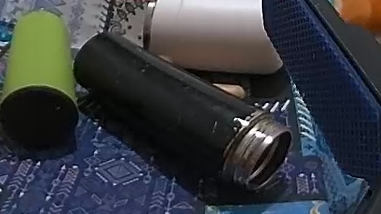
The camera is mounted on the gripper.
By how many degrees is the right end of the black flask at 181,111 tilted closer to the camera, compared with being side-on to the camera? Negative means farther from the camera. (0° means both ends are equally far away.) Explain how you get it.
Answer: Ends: right 283,170; left 82,46
Axis, left to right (right, down, forward): [0.71, 0.46, -0.52]
Result: 34
